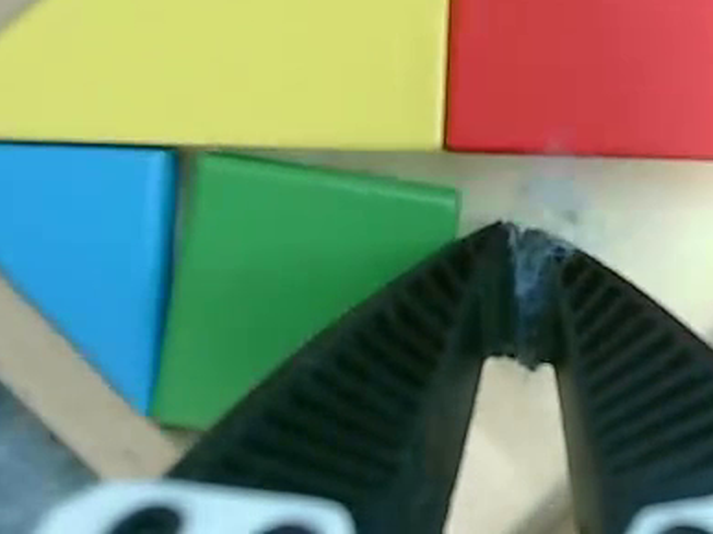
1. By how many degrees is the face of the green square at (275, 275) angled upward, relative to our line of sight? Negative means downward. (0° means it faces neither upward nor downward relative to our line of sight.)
-13
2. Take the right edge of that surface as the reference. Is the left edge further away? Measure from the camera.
yes
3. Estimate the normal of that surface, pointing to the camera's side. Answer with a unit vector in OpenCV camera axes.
[-0.07, 0.22, -0.97]
